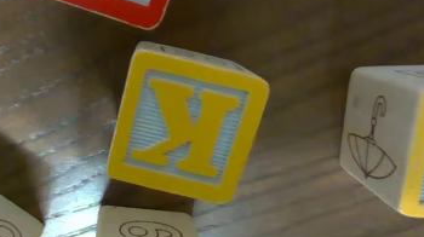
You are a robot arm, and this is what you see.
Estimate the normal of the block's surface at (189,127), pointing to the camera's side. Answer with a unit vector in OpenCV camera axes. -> x=0.14, y=0.24, z=-0.96
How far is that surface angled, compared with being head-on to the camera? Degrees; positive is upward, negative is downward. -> -15
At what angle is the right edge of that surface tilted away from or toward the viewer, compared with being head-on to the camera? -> away by 5 deg
